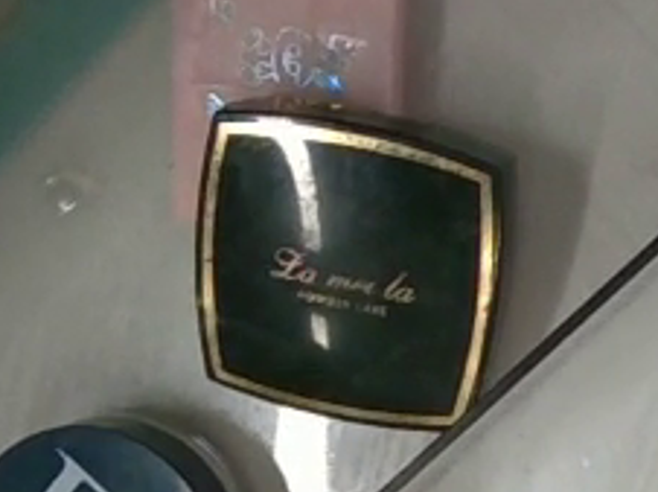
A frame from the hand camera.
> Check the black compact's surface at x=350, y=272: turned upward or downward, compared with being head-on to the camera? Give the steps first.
Normal (right, down, forward): [-0.31, 0.23, -0.92]
Result: Downward.
